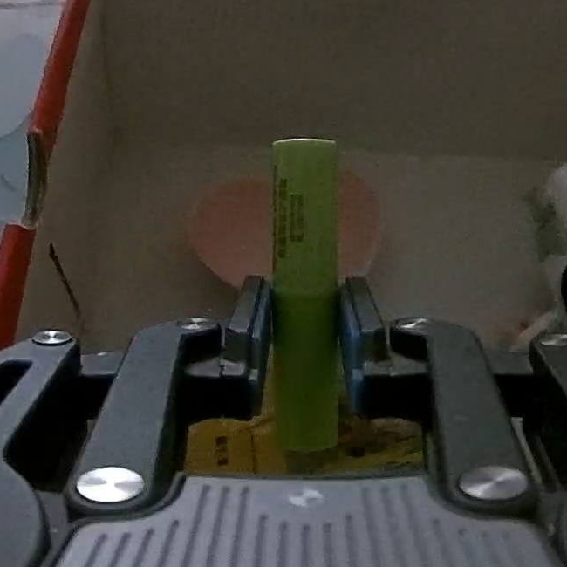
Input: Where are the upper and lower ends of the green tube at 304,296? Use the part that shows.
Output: 306,139 and 303,452
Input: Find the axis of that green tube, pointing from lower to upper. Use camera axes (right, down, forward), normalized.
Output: (0.01, -1.00, 0.03)
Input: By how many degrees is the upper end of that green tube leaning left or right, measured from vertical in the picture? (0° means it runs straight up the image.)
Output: 1 degree right
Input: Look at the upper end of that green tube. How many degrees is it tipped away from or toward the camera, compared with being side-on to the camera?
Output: 1 degree away from the camera
